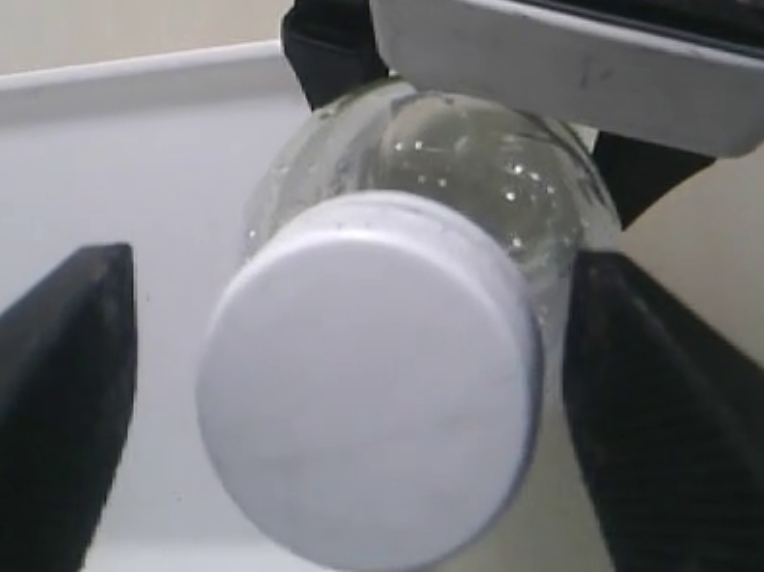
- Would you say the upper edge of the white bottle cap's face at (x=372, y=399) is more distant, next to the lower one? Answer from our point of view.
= No
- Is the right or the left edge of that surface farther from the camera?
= Left
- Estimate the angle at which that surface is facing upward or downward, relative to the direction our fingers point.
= 25 degrees up
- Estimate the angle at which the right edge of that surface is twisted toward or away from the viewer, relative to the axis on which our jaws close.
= 14 degrees toward
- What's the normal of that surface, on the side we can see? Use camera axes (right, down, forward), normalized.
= [-0.21, 0.14, -0.97]
